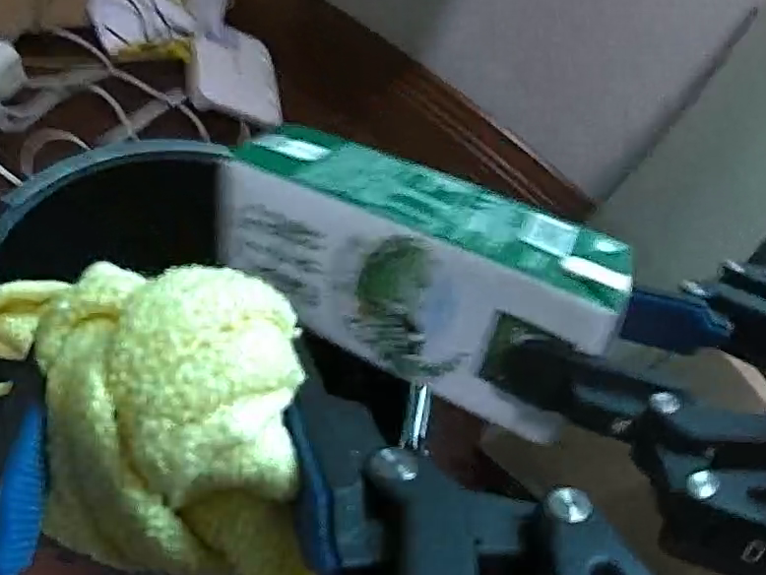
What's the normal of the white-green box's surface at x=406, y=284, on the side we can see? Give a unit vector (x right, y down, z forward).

(-0.43, 0.38, -0.82)

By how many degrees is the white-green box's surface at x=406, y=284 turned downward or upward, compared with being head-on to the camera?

24 deg down

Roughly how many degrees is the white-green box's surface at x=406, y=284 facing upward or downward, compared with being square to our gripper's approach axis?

8 deg down

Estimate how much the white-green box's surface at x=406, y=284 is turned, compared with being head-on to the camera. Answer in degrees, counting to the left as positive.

25

